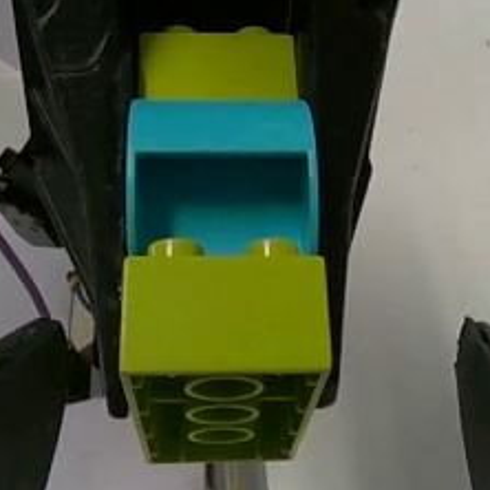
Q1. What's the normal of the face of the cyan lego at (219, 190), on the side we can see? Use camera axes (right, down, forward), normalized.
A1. (0.07, -0.17, -0.98)

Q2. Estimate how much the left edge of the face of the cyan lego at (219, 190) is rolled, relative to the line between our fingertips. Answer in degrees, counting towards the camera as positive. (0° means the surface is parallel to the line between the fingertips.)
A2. 8

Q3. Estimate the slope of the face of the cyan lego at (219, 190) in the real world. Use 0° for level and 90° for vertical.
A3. 49 degrees.

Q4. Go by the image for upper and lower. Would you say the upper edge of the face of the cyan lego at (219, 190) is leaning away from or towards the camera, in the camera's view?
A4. Away from the camera.

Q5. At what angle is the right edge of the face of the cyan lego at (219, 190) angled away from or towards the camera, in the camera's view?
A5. 3 degrees away from the camera.

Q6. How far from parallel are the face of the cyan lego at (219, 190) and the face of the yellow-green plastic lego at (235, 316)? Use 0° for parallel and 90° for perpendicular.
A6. 13 degrees.

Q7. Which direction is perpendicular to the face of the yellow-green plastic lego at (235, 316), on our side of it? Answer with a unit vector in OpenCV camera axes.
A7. (0.05, -0.39, -0.92)

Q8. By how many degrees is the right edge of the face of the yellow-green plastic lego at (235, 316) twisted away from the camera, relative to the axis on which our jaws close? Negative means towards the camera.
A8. 6

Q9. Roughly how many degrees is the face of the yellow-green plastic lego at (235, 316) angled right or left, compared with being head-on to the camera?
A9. 2 degrees right.

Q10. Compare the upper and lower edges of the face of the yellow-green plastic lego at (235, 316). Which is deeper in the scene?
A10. The upper edge.

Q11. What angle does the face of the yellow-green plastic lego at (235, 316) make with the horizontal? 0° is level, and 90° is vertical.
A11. 41 degrees.

